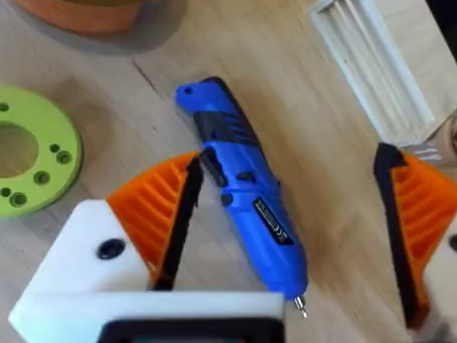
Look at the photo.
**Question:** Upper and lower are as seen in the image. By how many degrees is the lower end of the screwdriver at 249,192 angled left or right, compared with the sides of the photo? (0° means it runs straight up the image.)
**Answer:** 23 degrees right

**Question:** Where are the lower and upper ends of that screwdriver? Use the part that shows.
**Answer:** 301,311 and 199,77

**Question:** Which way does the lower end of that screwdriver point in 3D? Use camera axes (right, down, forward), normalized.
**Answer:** (0.40, 0.92, 0.01)

